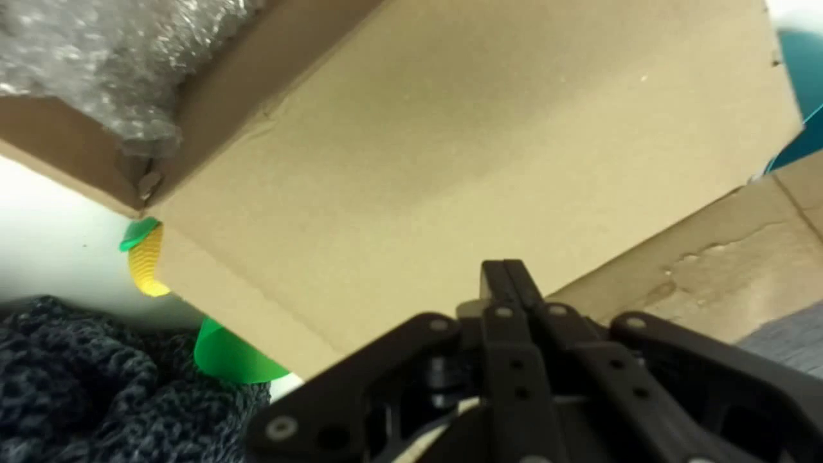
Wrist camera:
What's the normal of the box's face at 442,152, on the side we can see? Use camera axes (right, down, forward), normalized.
[0.14, 0.60, -0.79]
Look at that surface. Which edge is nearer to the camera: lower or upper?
The upper edge.
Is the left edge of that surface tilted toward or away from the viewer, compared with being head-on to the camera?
Toward the viewer.
